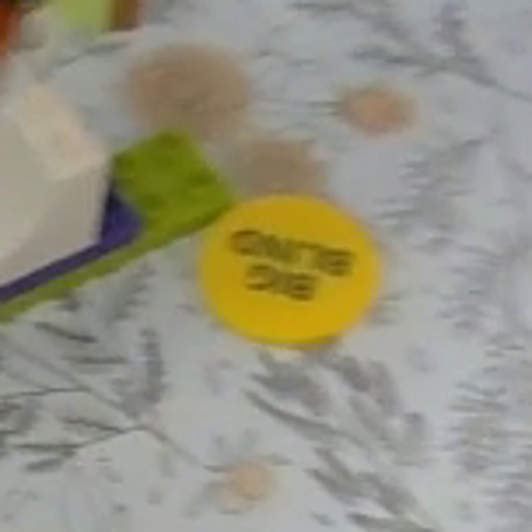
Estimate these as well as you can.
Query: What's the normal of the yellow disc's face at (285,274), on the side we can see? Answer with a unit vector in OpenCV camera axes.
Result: (0.15, -0.54, -0.83)
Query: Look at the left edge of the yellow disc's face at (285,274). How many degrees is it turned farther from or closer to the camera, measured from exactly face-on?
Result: Closer by 11 degrees.
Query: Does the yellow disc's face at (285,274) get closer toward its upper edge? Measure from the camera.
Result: No.
